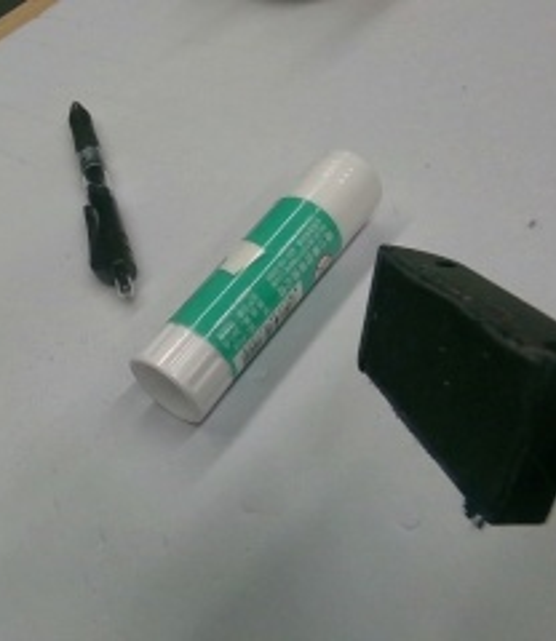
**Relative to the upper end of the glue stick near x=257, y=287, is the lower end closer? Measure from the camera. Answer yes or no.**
Yes

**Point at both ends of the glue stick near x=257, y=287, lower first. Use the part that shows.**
x=157, y=401 and x=367, y=163

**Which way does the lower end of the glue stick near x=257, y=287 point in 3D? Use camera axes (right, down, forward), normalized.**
[-0.56, 0.68, -0.48]

